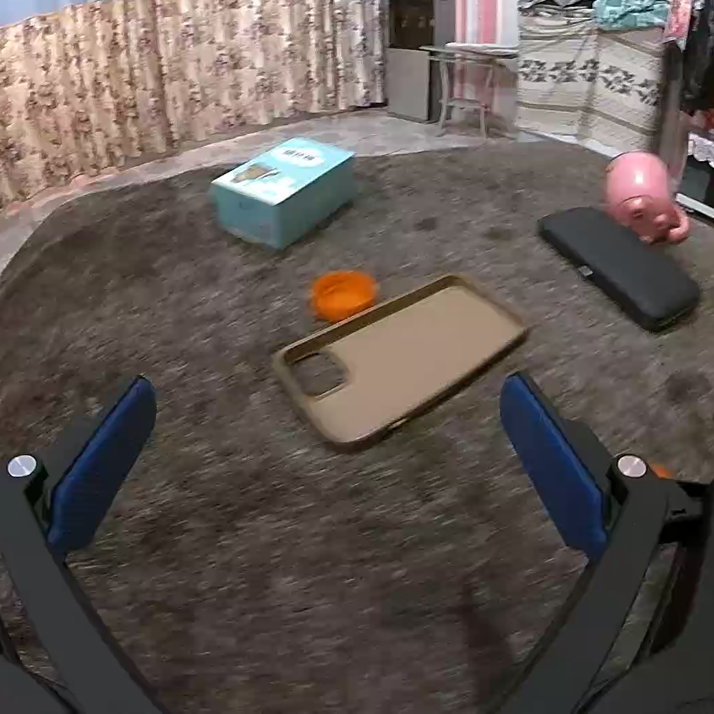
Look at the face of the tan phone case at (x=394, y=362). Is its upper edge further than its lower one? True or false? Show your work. Normal (right, down, forward): x=-0.01, y=-0.70, z=-0.71
Result: true
